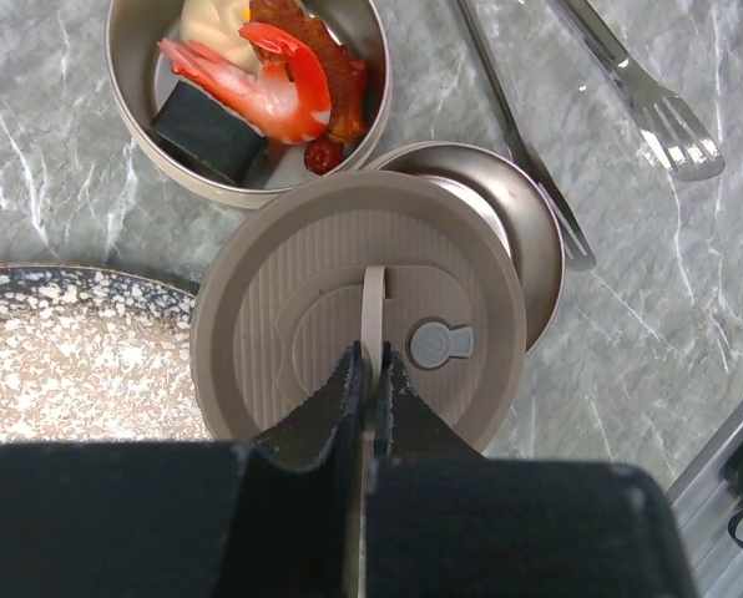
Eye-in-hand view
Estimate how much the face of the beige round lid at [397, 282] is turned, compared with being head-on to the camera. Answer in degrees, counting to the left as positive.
-16

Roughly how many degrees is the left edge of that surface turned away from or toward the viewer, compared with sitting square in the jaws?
16 degrees toward the viewer

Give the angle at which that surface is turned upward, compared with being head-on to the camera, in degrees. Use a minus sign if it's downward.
3

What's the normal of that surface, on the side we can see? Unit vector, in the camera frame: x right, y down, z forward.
[0.22, -0.01, -0.97]

